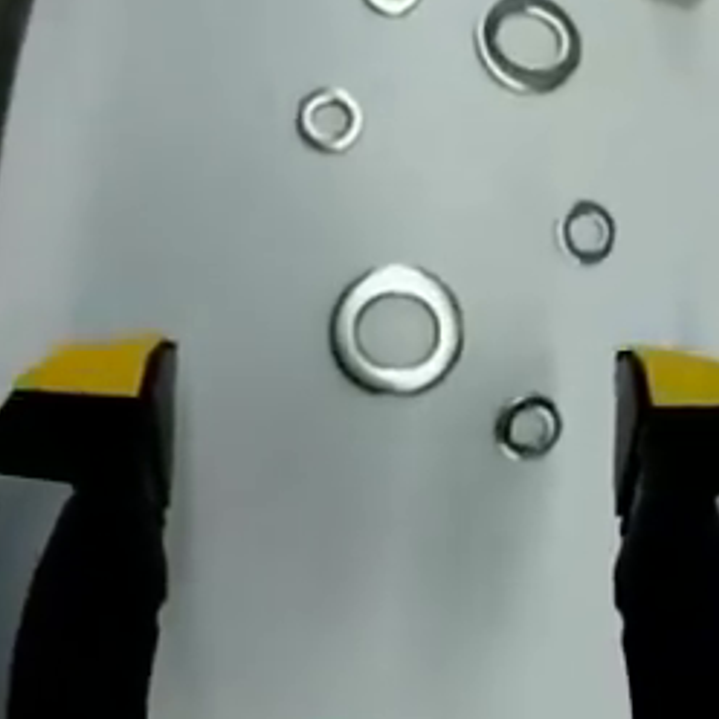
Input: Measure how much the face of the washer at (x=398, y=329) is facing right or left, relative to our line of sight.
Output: 6° right.
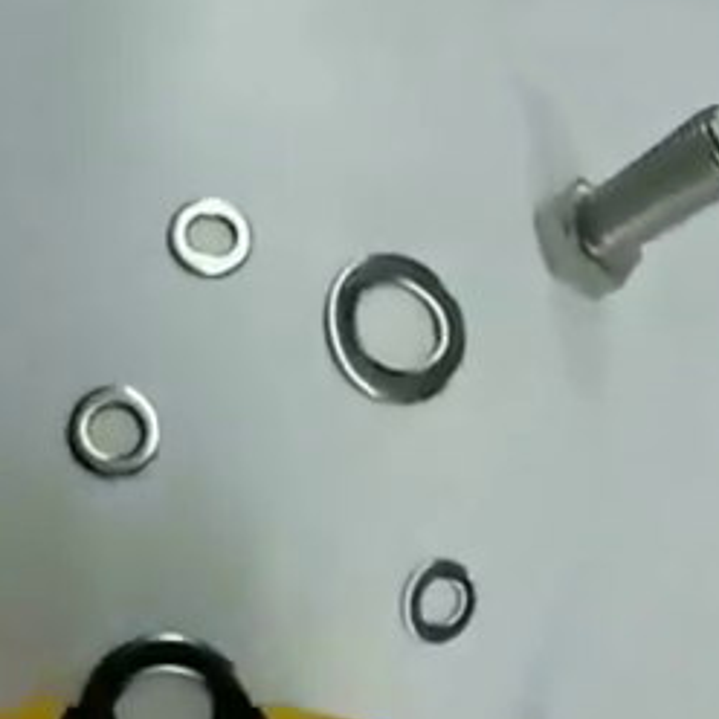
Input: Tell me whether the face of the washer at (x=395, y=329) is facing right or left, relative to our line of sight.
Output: Right.
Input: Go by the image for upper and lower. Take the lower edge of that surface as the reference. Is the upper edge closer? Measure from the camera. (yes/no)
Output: No.
